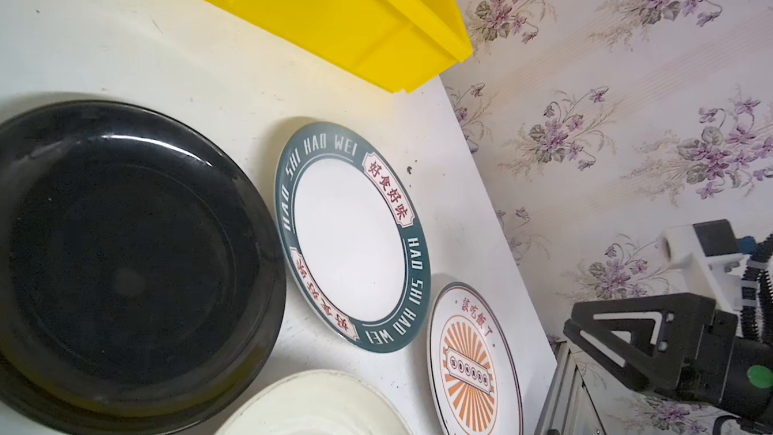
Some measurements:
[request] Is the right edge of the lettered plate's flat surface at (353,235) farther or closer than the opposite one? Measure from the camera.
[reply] farther
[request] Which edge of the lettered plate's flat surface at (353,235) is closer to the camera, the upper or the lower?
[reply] the lower edge
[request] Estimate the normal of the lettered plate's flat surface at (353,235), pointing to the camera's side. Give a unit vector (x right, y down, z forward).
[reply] [0.77, -0.32, -0.56]
